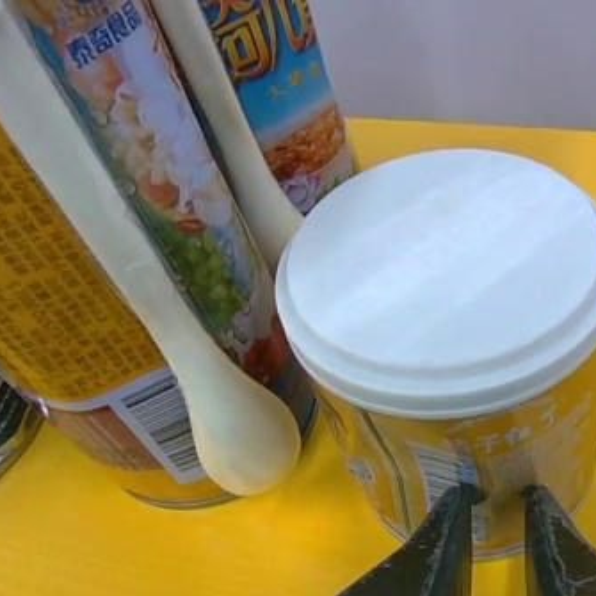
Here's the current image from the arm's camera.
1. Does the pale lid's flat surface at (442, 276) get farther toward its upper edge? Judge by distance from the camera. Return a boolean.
True
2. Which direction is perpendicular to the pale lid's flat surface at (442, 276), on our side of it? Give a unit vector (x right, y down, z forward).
x=-0.24, y=-0.68, z=-0.70
